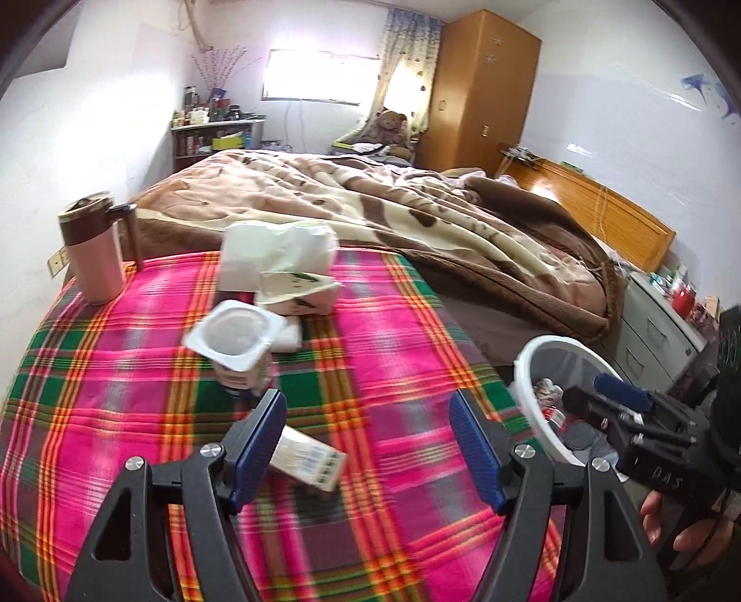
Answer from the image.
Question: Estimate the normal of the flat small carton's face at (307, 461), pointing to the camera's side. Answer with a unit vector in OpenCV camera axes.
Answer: (0.22, -0.79, -0.57)

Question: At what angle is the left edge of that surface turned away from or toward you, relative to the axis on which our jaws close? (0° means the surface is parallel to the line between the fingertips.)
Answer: 12° toward

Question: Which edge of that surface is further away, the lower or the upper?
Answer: upper

